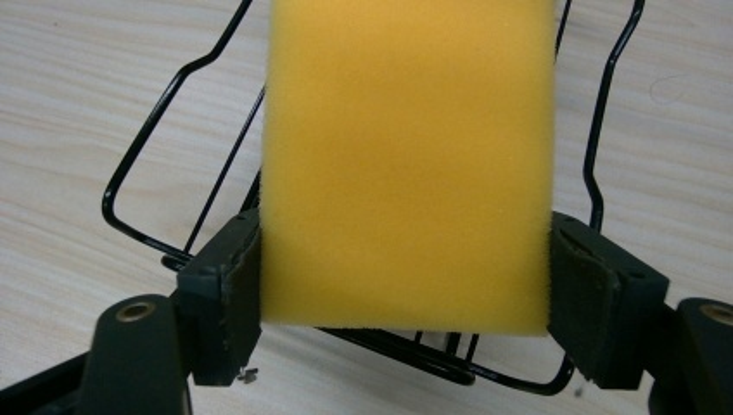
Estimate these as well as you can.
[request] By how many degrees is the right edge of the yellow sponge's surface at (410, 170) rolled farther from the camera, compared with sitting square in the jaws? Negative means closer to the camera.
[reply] -1
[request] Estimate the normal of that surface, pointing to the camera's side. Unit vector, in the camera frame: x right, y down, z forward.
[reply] (-0.01, 0.02, -1.00)
